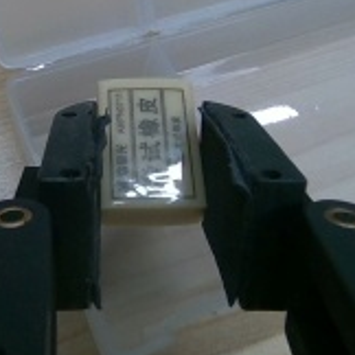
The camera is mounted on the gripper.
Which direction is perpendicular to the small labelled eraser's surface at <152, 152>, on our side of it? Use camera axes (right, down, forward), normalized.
[0.16, -0.37, -0.91]
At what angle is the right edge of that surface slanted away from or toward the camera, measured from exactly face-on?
Away from the camera by 7°.
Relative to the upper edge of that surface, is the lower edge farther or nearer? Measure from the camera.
Nearer.
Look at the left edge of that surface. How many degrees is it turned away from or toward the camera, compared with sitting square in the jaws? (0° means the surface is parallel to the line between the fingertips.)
Toward the camera by 1°.
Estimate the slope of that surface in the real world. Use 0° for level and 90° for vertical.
5°.
